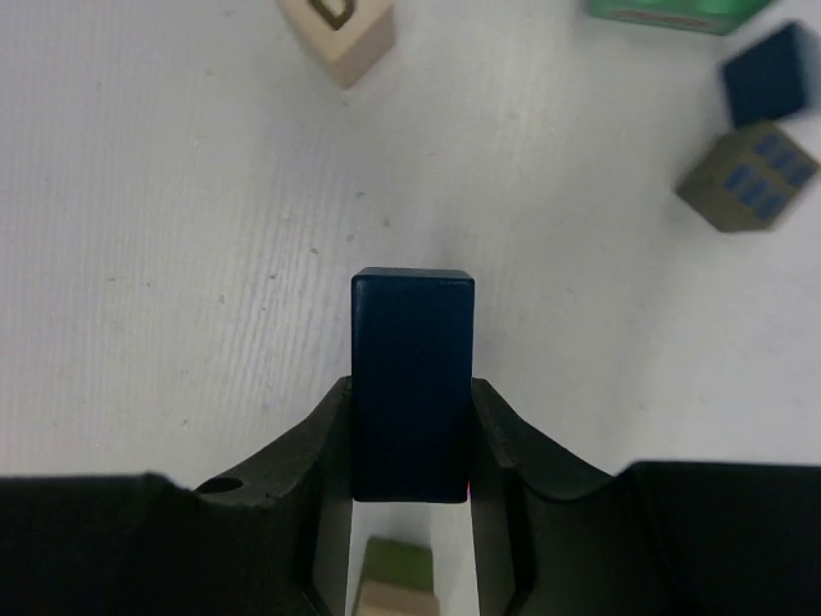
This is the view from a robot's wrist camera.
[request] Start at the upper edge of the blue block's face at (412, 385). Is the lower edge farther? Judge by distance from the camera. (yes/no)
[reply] Yes
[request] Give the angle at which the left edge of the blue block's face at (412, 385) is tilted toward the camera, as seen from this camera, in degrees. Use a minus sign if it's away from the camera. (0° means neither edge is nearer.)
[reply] 2
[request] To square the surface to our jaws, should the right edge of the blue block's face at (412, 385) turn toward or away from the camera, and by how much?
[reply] Turn it toward the camera by 3 degrees
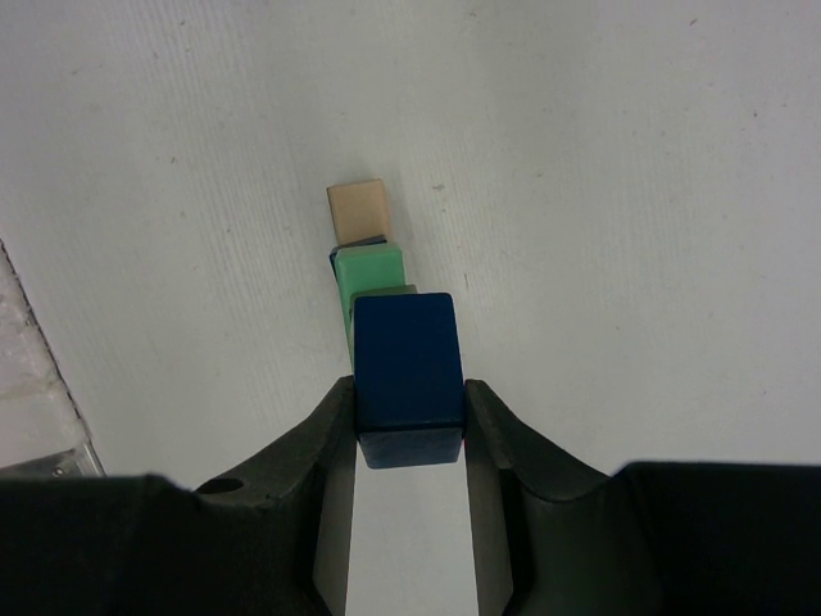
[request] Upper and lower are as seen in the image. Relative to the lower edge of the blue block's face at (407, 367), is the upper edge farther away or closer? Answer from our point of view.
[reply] Farther away
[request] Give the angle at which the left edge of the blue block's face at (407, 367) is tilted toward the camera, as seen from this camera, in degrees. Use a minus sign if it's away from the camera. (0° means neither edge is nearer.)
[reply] 0
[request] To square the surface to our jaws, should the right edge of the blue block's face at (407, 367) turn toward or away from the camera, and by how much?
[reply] Turn it toward the camera by 2 degrees
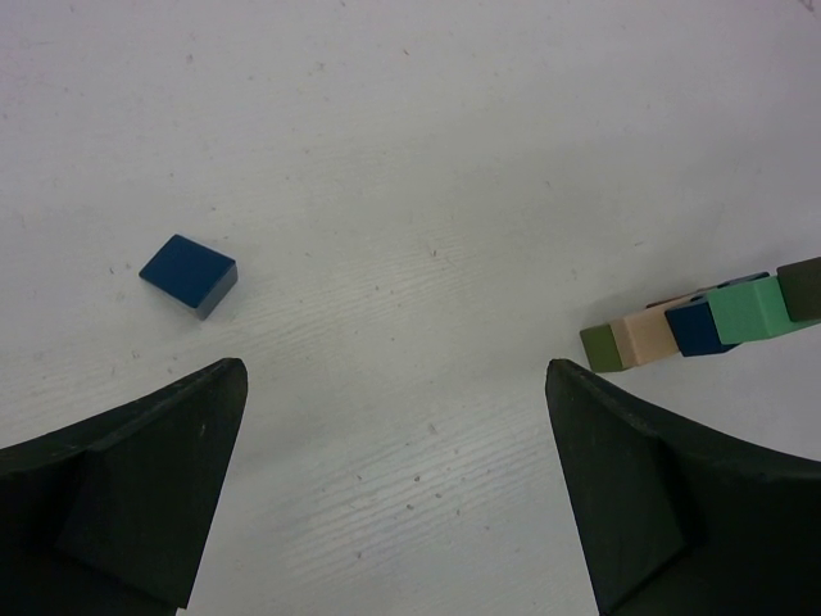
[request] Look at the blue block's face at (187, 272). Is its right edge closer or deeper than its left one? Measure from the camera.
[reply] Closer
